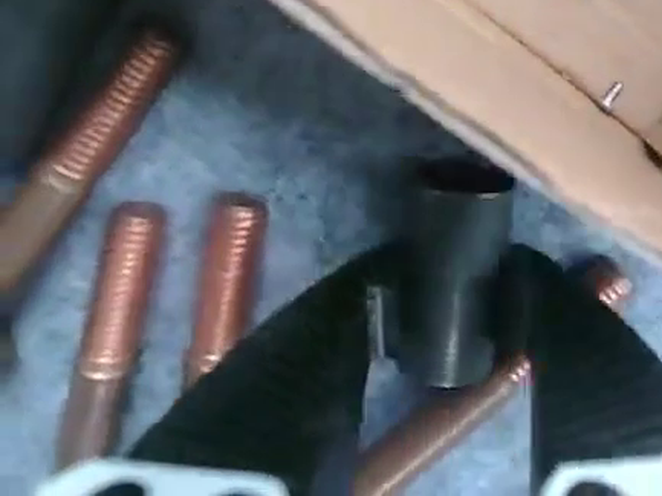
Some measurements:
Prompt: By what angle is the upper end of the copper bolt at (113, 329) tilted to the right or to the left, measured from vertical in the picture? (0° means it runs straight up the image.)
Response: 13° to the right.

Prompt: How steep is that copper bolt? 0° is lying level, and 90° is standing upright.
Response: 7°.

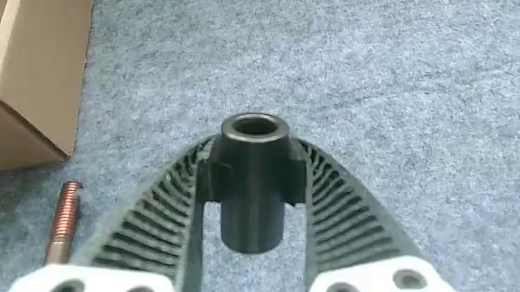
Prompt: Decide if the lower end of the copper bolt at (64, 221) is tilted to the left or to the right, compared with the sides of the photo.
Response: To the left.

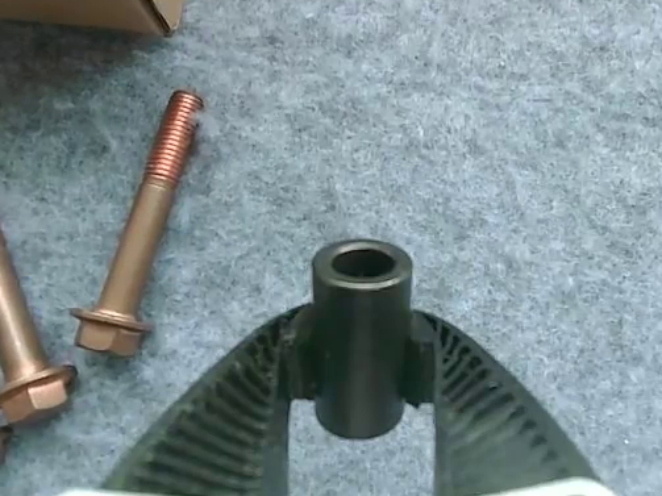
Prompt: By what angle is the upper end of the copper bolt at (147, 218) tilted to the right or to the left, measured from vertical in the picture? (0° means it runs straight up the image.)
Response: 18° to the right.

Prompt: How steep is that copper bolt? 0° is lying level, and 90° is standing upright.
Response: 4°.

